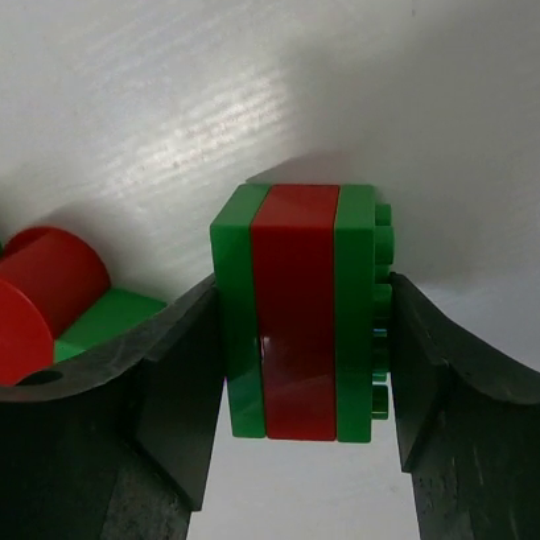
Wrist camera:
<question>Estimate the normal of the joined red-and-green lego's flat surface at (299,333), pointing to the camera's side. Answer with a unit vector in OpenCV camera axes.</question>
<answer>x=-0.15, y=0.45, z=-0.88</answer>
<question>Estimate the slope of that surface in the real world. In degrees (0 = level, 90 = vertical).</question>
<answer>5 degrees</answer>
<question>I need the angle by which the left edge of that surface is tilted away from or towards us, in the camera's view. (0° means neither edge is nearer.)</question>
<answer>Away from us by 7 degrees</answer>
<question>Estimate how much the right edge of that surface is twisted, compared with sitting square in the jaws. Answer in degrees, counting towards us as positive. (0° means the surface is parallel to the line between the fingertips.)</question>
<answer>3</answer>
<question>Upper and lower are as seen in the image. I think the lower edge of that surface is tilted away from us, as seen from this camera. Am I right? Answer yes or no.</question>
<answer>Yes</answer>
